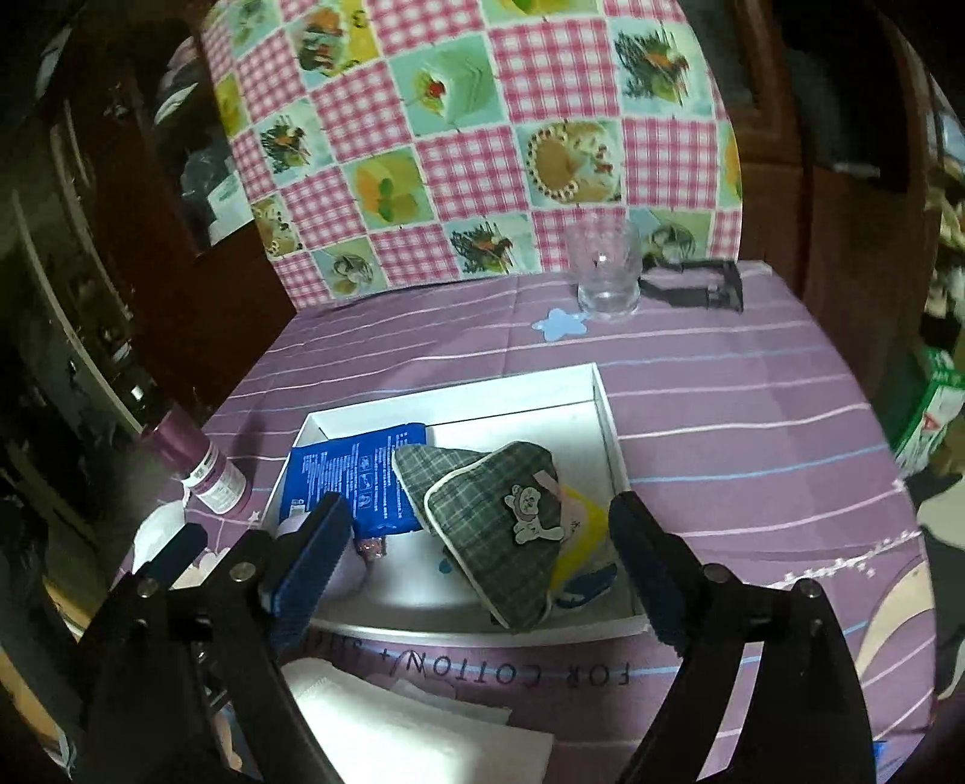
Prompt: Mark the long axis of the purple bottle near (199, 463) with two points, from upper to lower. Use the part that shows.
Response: (161, 412) and (240, 510)

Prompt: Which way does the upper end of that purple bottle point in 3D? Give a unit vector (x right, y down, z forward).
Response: x=-0.27, y=-0.79, z=-0.55

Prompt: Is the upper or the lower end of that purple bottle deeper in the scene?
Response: Lower

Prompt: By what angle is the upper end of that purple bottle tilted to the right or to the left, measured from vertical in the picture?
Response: 39 degrees left

